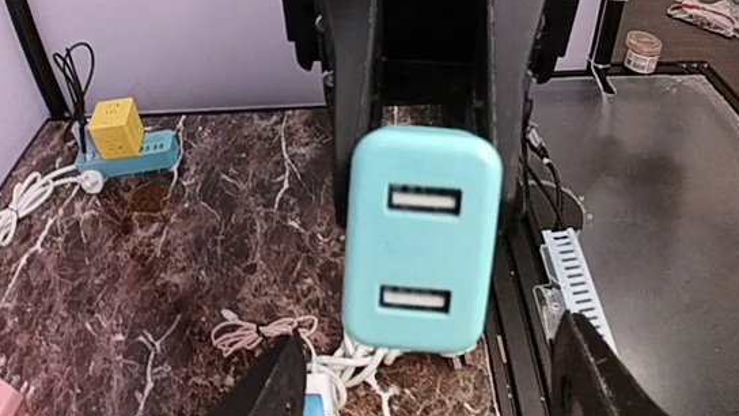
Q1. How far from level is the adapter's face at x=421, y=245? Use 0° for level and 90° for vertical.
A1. 51 degrees

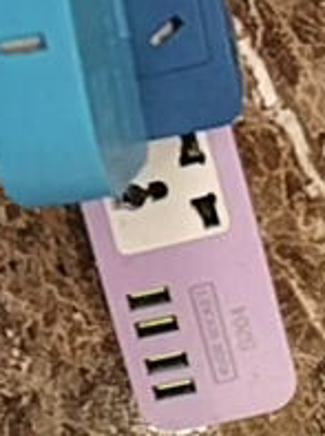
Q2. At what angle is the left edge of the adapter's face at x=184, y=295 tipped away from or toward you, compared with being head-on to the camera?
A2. 4 degrees away from me

